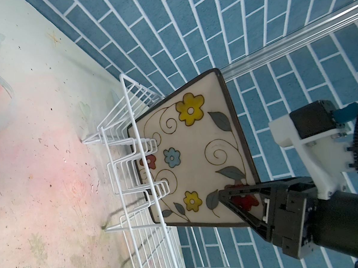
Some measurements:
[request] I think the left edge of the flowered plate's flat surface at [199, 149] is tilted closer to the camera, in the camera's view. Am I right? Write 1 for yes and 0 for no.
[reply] 0
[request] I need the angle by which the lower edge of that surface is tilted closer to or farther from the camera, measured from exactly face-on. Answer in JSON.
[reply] {"direction": "farther", "degrees": 9}
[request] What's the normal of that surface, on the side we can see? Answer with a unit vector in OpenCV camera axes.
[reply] x=-0.46, y=0.10, z=-0.88
